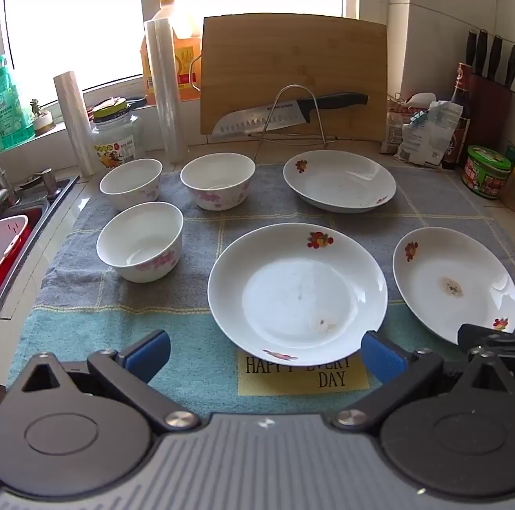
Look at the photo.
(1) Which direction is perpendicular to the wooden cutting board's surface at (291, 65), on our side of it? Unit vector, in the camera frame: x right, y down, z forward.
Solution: (-0.08, 0.40, -0.91)
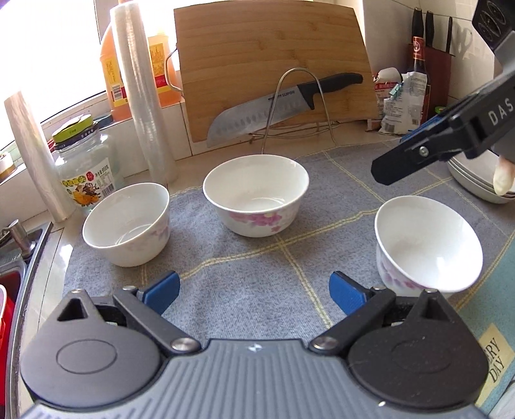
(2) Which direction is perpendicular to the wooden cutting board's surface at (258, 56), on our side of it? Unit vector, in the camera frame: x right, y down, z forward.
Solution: (0.21, 0.25, -0.95)
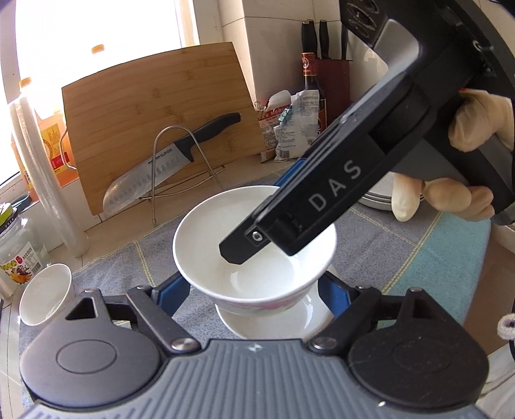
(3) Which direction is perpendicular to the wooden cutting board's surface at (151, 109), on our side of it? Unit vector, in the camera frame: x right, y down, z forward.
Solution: (0.44, 0.09, -0.89)
